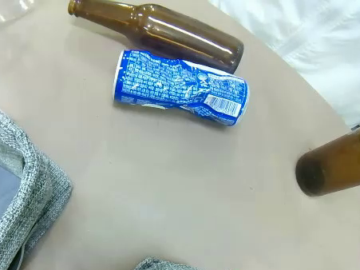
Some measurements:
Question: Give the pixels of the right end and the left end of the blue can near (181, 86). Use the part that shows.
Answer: (245, 105) and (116, 72)

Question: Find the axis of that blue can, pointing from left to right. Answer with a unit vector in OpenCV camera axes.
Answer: x=0.95, y=0.22, z=0.22

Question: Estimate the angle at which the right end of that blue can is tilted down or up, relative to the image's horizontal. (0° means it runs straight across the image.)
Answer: 14° down

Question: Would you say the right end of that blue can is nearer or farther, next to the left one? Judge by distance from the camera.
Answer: farther

